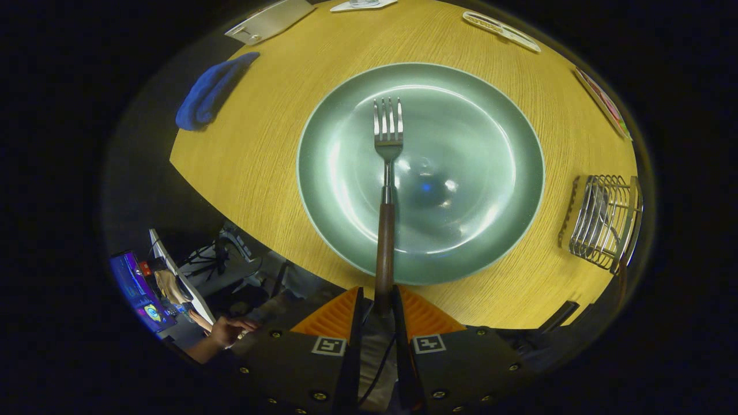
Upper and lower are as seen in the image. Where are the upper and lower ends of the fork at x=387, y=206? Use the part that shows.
x=388, y=98 and x=381, y=315
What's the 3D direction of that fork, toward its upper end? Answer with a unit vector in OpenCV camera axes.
(0.04, -0.99, 0.16)
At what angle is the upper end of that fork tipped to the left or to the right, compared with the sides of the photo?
right by 2 degrees
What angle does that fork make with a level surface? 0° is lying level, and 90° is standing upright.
15 degrees
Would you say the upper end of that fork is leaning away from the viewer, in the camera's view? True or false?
true
